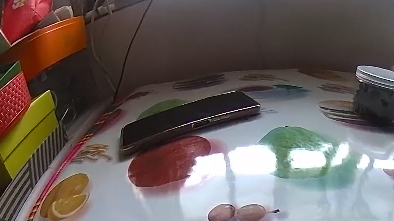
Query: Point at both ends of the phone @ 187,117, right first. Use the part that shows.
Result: 259,99 and 118,144
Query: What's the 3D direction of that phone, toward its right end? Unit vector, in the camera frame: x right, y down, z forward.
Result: x=0.95, y=-0.26, z=0.15
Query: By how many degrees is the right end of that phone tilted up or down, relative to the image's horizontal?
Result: Up by 18°
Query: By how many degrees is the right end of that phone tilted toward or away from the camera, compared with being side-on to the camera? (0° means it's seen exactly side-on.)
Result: Away by 7°
